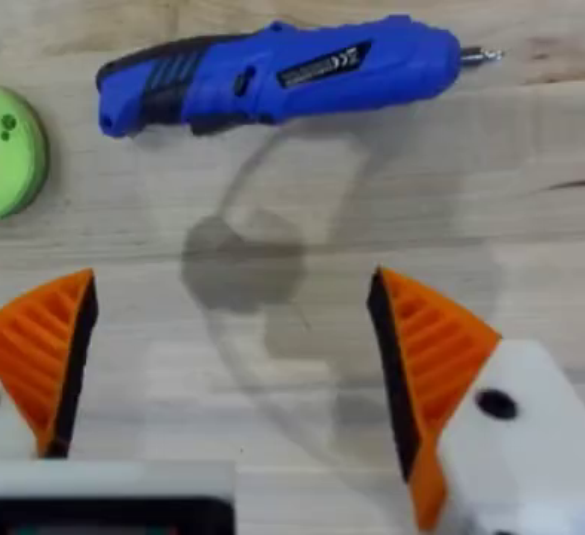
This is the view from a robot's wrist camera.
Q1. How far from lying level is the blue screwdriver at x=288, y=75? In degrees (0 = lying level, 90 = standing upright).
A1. 4 degrees

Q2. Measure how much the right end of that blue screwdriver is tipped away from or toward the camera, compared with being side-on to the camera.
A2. toward by 6 degrees

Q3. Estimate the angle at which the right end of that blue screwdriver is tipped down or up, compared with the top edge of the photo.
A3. up by 7 degrees

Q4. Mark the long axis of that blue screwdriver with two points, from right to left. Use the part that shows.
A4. x=502, y=47 and x=95, y=100

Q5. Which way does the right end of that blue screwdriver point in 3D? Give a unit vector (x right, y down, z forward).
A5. x=0.99, y=-0.05, z=-0.10

